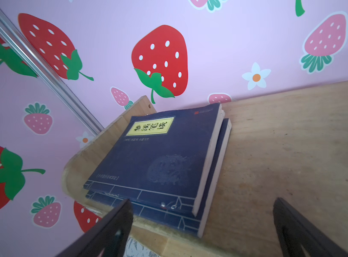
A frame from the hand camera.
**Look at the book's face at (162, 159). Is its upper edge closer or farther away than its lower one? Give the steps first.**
Normal (right, down, forward): [-0.51, -0.67, -0.54]
Result: farther away

